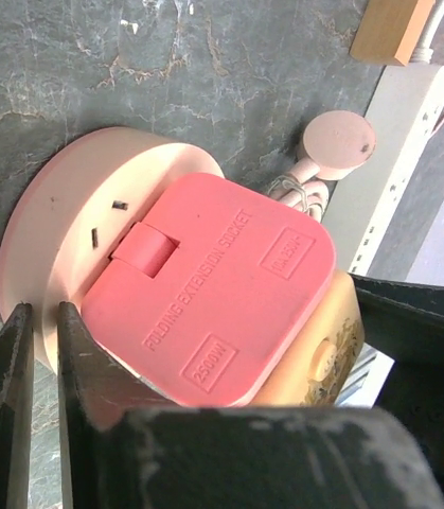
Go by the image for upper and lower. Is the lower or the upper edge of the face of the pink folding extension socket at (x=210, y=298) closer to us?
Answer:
lower
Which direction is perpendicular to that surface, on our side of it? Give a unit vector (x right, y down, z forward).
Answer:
x=-0.01, y=-0.37, z=-0.93
